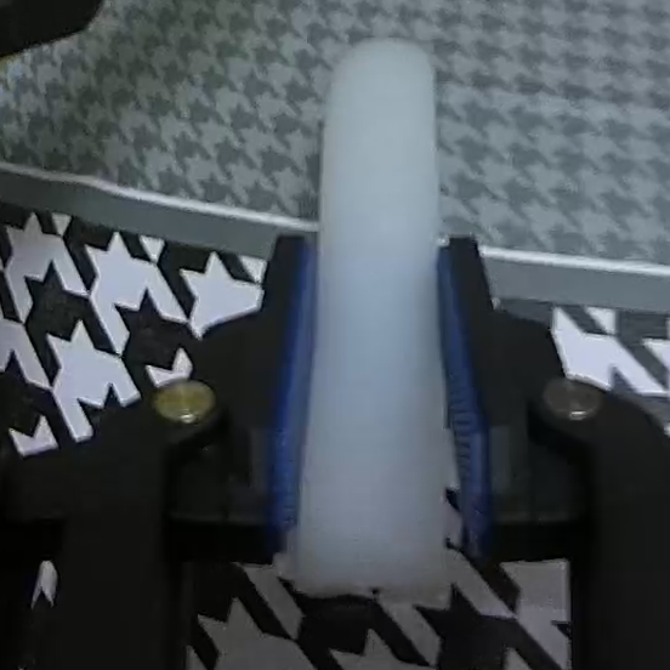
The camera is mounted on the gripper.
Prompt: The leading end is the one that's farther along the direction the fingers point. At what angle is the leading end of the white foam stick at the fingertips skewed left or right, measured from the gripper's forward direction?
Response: Right by 1 deg.

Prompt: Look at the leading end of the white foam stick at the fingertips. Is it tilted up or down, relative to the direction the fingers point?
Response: Up.

